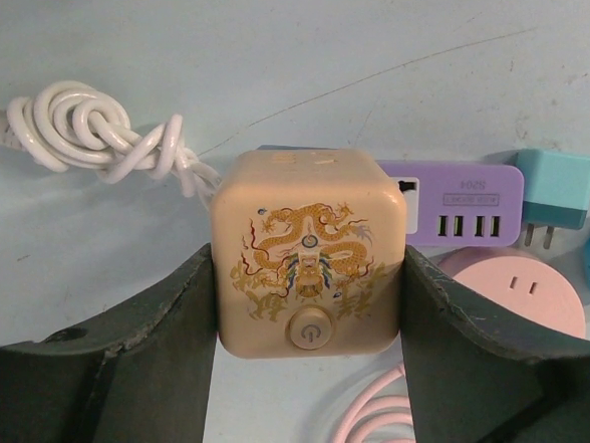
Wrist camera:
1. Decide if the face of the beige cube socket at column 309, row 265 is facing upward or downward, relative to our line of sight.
Down.
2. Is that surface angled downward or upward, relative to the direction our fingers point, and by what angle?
Up by 38 degrees.
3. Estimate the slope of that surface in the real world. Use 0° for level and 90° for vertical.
6 degrees.
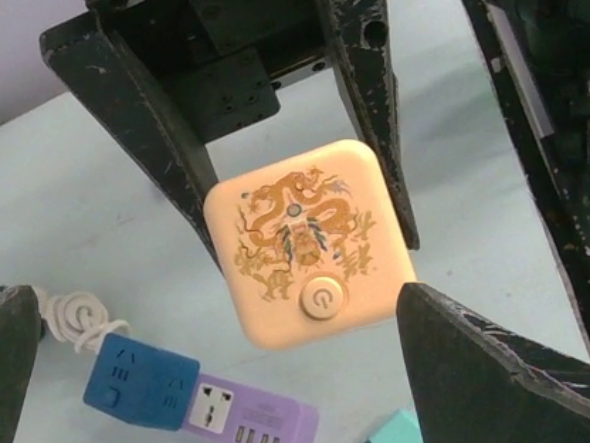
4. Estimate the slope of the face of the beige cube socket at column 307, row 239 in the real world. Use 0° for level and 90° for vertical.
35 degrees.
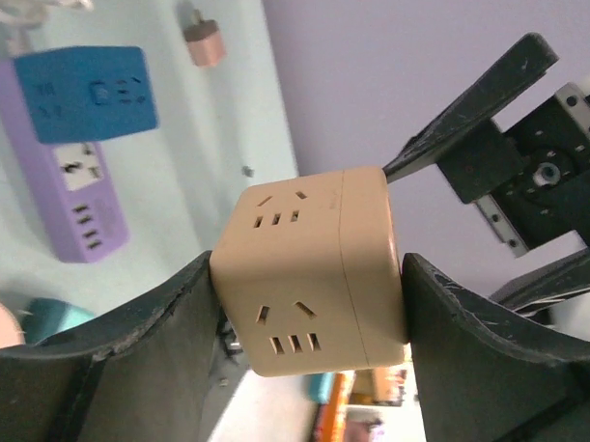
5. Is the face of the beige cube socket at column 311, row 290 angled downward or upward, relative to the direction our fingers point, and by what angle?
Up by 23 degrees.
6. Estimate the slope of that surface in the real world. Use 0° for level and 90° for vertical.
75 degrees.
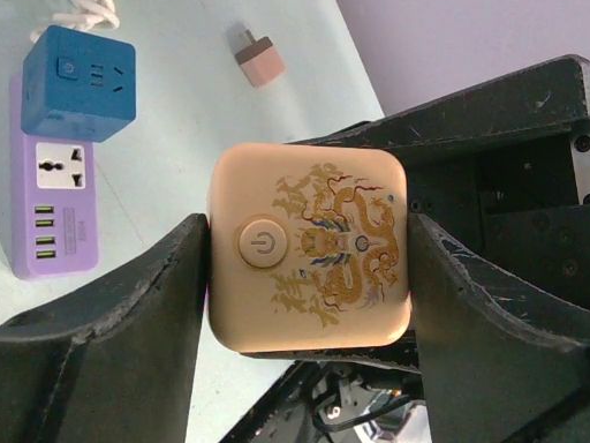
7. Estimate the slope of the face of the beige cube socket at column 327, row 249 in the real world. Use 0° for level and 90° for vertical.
34 degrees.
